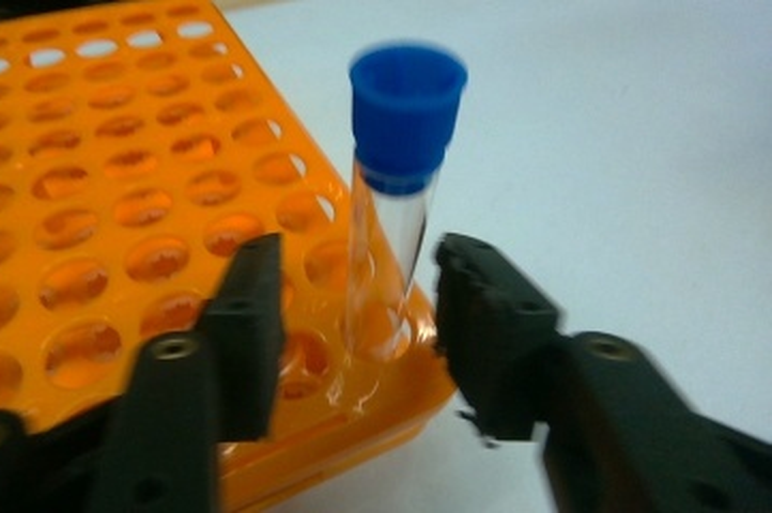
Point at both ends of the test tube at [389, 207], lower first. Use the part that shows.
[371, 360] and [409, 42]

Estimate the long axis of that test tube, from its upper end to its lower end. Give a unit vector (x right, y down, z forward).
(-0.08, 0.61, 0.79)

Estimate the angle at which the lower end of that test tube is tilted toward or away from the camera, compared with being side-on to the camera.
53° away

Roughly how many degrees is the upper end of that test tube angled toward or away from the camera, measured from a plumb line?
3° toward

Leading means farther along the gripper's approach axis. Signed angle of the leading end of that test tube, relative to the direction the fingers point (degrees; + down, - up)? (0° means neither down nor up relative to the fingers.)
55

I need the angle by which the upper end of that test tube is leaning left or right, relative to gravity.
2° left

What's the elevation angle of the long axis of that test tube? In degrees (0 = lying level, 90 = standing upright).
87°

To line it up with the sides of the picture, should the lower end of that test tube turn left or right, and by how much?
Turn it 7° right

